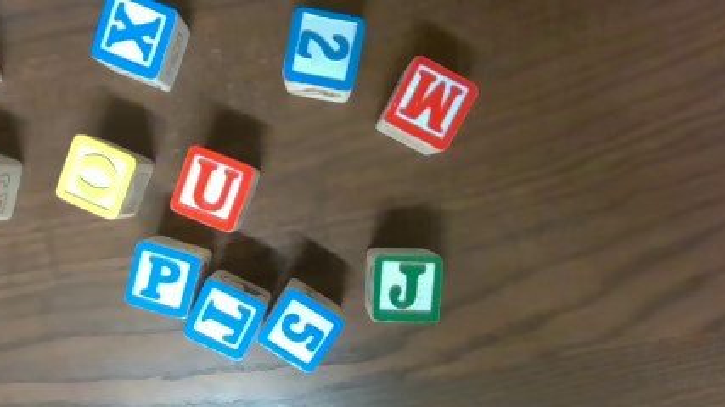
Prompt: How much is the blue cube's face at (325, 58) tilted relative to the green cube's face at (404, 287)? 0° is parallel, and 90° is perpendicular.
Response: 1 deg

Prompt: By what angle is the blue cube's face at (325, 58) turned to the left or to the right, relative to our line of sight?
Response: 1 deg right

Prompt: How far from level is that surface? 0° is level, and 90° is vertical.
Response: 1 deg

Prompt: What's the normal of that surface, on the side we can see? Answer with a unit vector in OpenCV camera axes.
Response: x=0.08, y=0.02, z=-1.00

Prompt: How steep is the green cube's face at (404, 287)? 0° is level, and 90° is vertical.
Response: 1 deg

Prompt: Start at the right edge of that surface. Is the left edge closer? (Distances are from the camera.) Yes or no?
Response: yes

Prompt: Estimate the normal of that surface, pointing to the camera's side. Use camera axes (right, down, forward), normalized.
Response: x=0.09, y=0.01, z=-1.00

